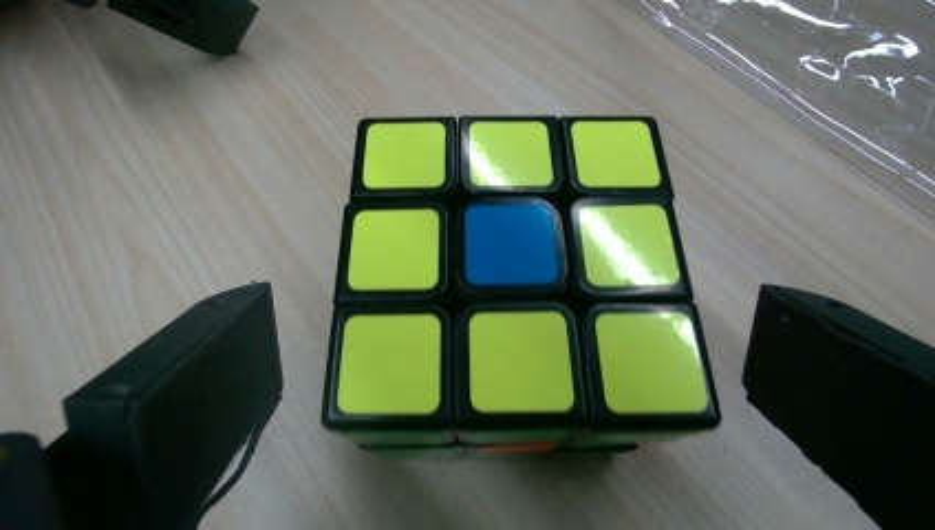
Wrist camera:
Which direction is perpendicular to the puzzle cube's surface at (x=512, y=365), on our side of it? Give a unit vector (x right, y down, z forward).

x=-0.03, y=-0.43, z=-0.90

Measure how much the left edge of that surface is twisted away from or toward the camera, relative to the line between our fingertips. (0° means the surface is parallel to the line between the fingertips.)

Away by 2 deg

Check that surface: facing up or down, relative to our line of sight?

Up

